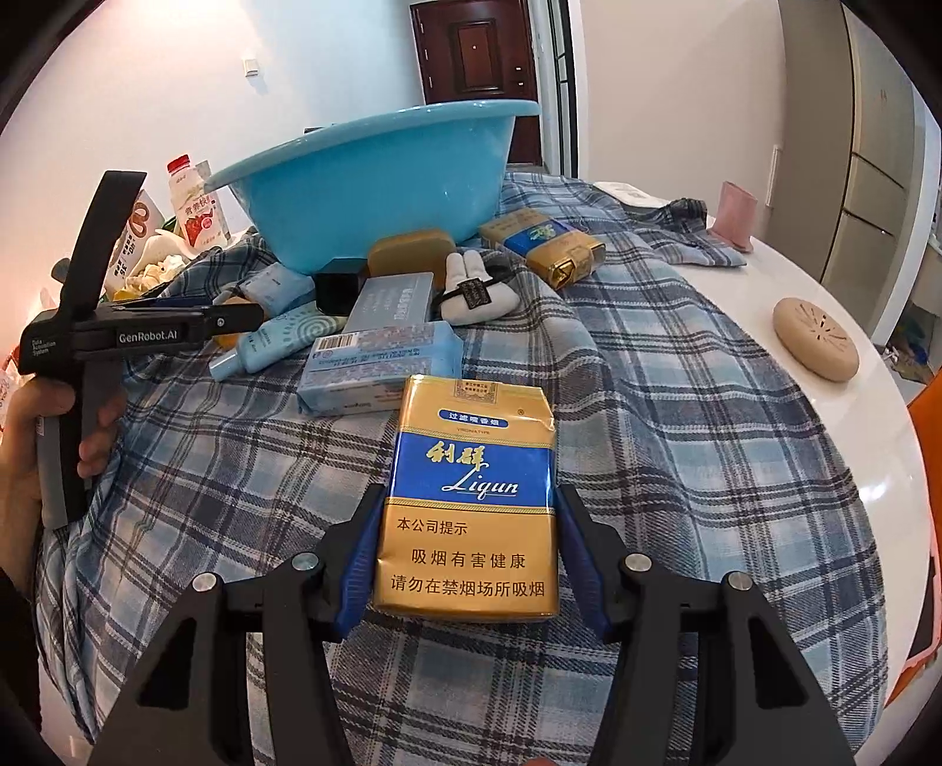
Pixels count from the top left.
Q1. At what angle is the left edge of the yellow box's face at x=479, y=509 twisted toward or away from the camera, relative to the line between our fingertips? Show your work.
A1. Normal (right, down, forward): [0.07, -0.66, -0.75]
Line between the fingertips: [1.00, 0.00, 0.00]
Result: toward the camera by 4°

